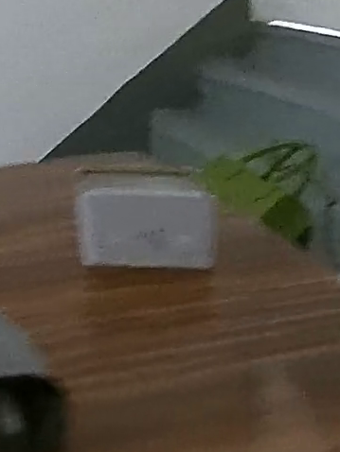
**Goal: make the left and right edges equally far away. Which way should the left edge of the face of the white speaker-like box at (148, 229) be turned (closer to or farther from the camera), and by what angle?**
Turn it farther from the camera by 7 deg.

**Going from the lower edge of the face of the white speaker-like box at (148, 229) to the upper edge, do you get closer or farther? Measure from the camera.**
Closer.

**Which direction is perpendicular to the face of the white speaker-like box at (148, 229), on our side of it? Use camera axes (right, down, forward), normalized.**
x=0.15, y=0.31, z=-0.94

